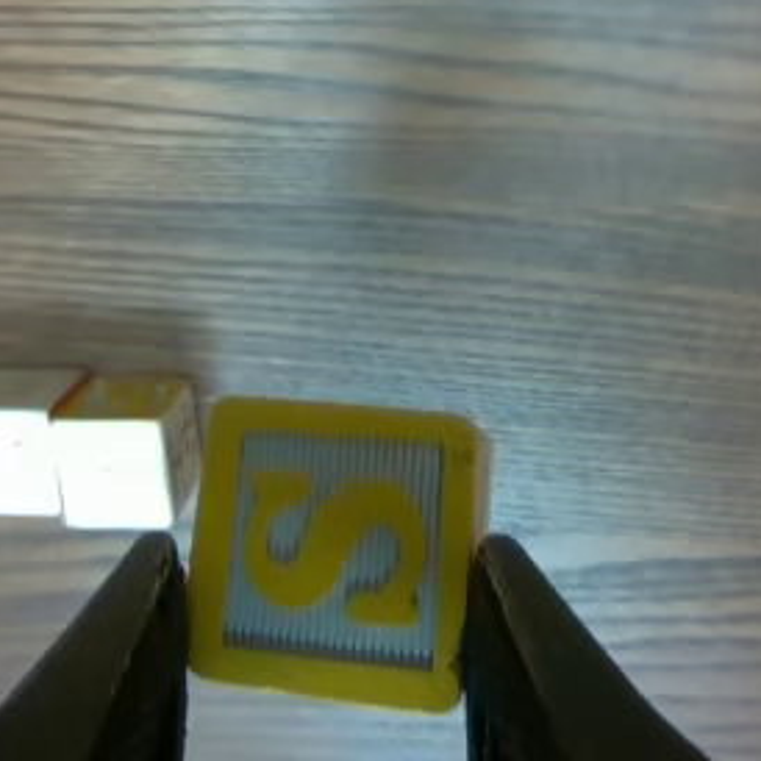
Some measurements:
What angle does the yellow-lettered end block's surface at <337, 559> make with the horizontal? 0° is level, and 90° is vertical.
29°
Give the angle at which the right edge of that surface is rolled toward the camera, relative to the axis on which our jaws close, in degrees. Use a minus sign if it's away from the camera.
10
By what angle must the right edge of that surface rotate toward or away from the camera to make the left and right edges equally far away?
Turn it 9° away from the camera
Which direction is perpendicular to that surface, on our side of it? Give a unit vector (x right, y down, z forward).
(-0.12, -0.10, -0.99)
